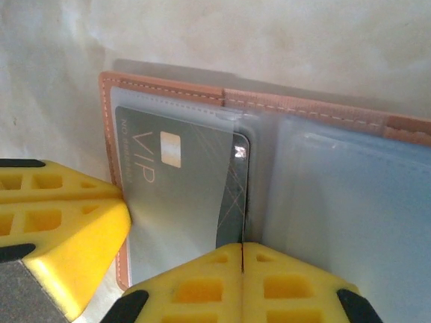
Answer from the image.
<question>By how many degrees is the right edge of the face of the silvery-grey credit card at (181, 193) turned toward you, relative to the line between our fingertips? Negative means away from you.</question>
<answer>32</answer>
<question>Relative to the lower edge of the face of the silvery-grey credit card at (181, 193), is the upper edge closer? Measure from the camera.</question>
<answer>Yep</answer>
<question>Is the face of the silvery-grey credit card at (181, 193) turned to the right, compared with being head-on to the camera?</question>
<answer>Nope</answer>
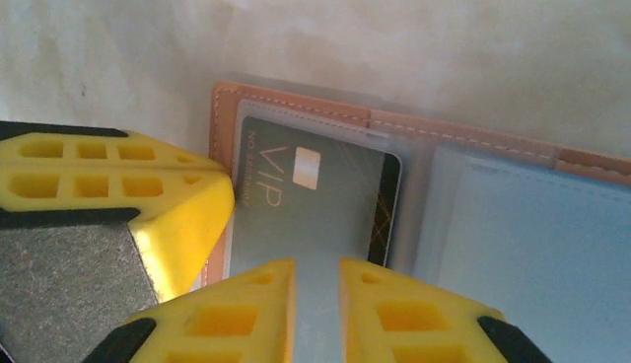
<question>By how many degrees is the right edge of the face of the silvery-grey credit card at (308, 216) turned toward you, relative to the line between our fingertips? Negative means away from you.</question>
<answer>35</answer>
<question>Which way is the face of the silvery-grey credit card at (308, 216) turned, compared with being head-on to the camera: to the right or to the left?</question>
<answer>Left</answer>
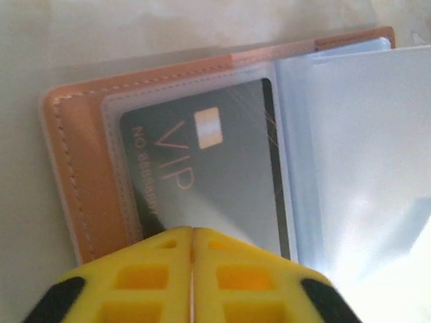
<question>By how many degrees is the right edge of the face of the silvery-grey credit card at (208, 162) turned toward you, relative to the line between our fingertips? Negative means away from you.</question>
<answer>-35</answer>
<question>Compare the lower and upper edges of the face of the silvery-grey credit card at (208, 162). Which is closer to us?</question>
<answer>Upper</answer>
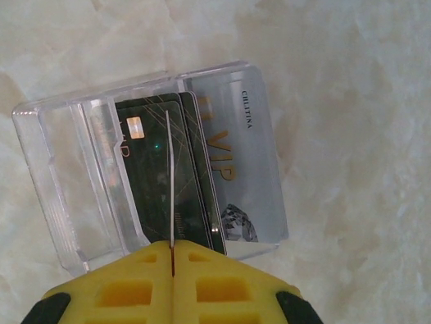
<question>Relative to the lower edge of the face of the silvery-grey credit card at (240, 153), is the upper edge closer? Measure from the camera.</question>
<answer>Yep</answer>
